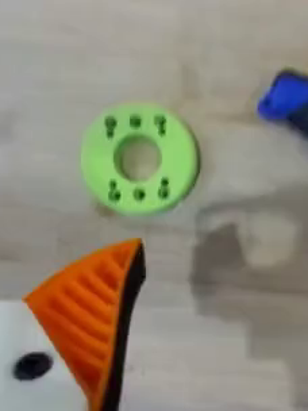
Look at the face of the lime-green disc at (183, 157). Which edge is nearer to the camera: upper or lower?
lower
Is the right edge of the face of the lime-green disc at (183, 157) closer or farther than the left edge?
closer
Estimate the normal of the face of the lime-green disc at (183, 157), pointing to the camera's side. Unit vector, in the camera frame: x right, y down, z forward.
x=-0.22, y=-0.08, z=-0.97
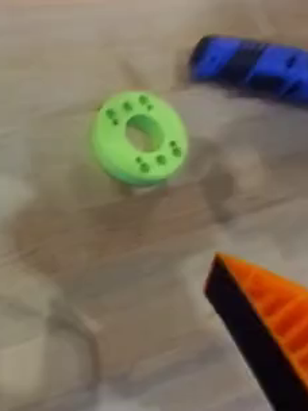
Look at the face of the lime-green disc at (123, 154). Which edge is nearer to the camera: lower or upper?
lower
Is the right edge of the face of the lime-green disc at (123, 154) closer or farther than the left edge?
farther
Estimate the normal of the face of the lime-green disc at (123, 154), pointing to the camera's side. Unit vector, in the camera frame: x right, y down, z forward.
x=0.48, y=-0.34, z=-0.81
